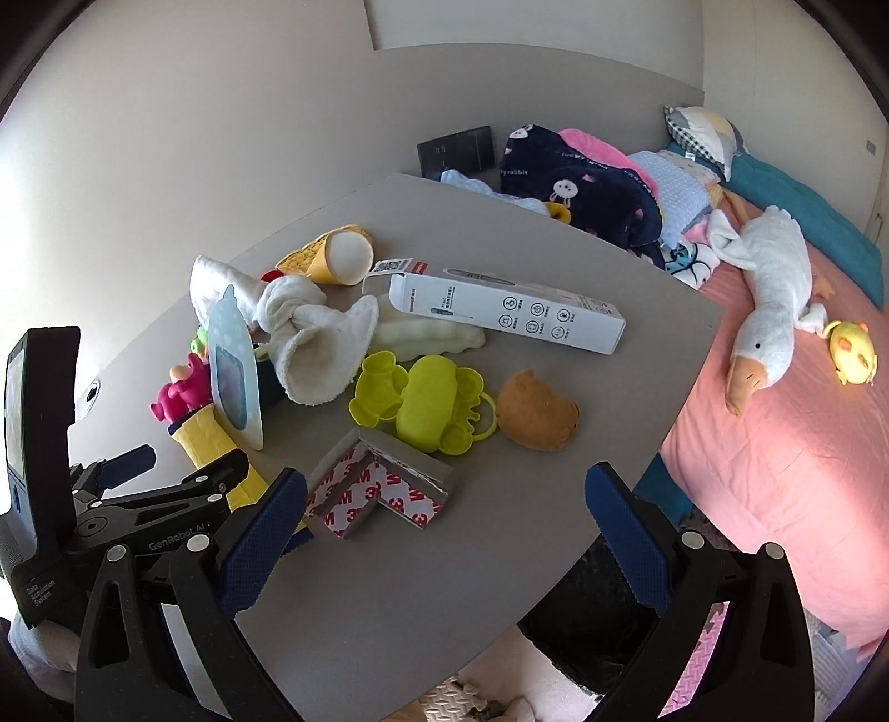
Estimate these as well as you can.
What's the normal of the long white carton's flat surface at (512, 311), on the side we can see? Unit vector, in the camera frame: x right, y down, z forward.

(-0.12, 0.49, -0.86)

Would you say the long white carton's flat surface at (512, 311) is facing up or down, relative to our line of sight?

Down.

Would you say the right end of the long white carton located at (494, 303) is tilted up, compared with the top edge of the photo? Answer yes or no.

No.

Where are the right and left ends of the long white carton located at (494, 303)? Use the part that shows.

(623, 334) and (363, 280)

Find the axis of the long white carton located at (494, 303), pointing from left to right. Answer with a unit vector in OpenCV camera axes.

(0.98, 0.19, -0.04)

